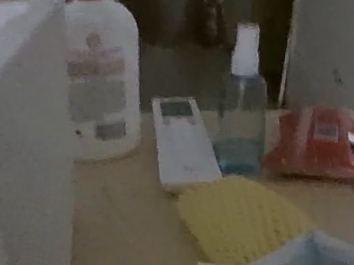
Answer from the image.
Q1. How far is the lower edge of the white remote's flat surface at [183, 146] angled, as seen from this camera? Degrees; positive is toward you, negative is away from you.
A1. 64

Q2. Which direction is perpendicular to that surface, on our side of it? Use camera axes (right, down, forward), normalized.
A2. (0.01, -0.91, -0.41)

